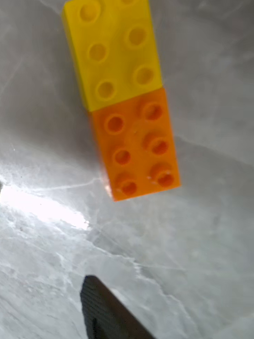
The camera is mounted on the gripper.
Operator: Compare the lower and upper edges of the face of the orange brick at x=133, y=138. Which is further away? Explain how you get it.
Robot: Normal (right, down, forward): (0.33, 0.33, -0.89)
Result: Lower
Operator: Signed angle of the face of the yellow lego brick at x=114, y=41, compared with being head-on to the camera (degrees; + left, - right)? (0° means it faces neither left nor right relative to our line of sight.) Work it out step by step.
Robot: Normal (right, down, forward): (0.32, 0.35, -0.88)
Result: -16
